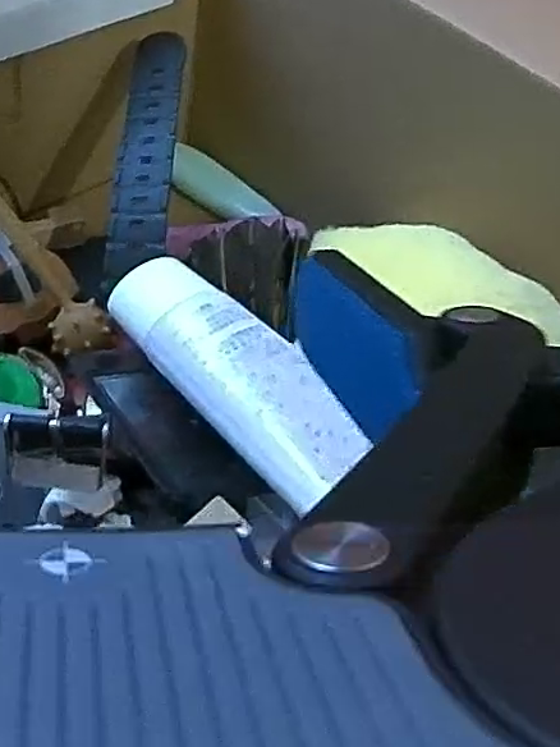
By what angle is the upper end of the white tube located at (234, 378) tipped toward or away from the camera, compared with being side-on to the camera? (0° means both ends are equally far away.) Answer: away from the camera by 42 degrees
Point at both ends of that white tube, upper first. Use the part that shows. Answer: (133, 267) and (336, 487)
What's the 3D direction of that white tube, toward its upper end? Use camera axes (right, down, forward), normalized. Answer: [-0.54, -0.55, 0.63]
